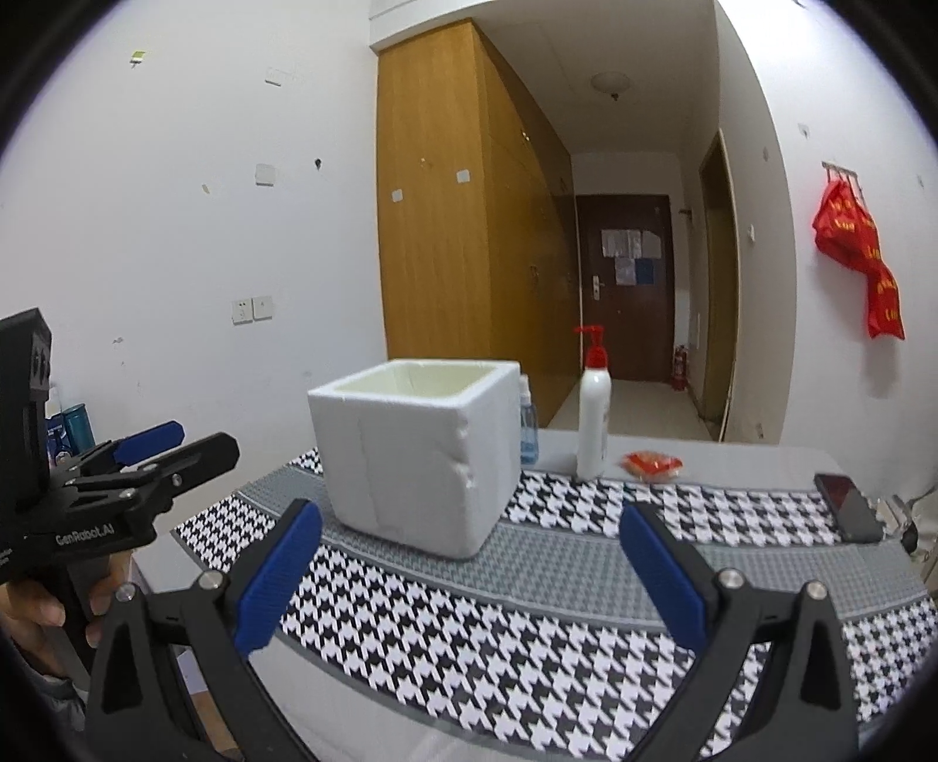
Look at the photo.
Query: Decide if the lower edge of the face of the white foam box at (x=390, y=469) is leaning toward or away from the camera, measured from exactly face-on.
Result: away
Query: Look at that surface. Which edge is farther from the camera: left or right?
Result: left
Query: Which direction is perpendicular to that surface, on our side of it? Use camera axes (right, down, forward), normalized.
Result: [-0.42, 0.23, -0.88]
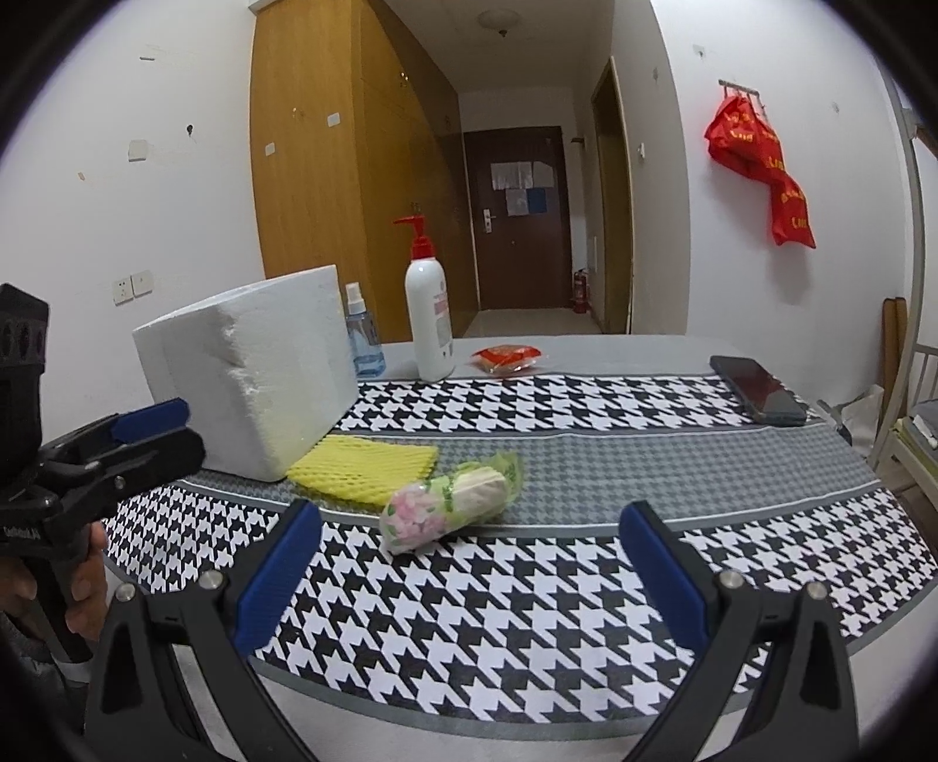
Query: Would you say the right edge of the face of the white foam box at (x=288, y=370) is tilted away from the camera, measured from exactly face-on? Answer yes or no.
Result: yes
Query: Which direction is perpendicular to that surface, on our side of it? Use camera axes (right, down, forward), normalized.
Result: [0.98, 0.00, -0.22]
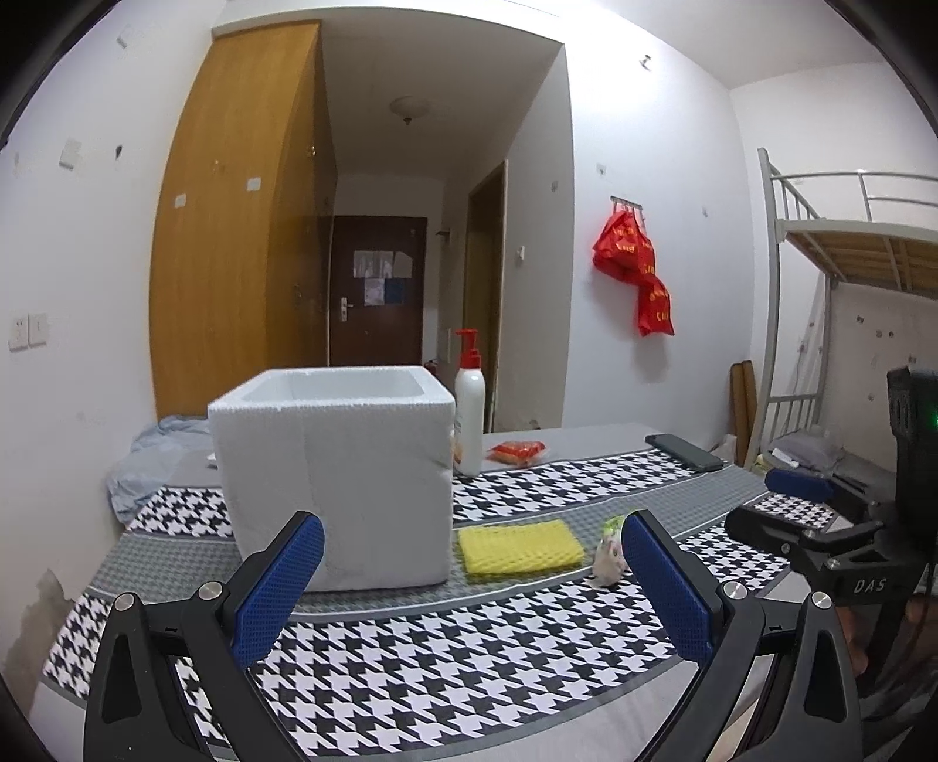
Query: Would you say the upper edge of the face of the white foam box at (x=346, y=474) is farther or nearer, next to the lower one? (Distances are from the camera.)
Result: nearer
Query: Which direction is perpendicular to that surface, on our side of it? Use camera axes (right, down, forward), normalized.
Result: [0.27, 0.18, -0.94]
